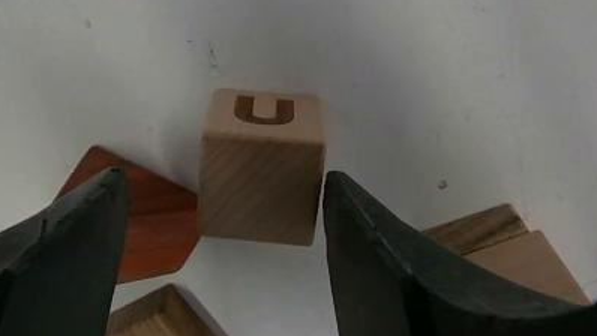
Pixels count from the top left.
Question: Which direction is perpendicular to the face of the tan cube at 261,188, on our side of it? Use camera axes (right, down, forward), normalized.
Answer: x=0.10, y=0.36, z=-0.93

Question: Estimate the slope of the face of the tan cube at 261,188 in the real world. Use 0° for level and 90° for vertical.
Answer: 8°

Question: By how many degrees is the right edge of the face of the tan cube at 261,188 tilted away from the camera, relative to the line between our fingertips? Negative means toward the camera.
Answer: 1

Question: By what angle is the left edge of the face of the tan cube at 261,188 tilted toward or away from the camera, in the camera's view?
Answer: Toward the camera by 2°

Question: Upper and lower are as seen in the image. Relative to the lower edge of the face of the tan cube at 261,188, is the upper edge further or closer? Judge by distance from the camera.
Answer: Closer

